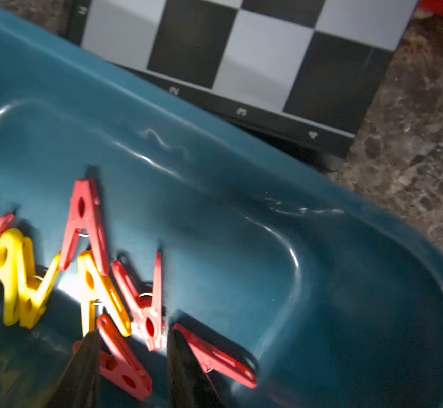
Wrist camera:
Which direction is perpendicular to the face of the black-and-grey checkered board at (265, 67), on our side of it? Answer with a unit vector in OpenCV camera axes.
x=0.22, y=0.13, z=-0.97
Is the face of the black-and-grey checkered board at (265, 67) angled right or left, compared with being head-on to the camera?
Right
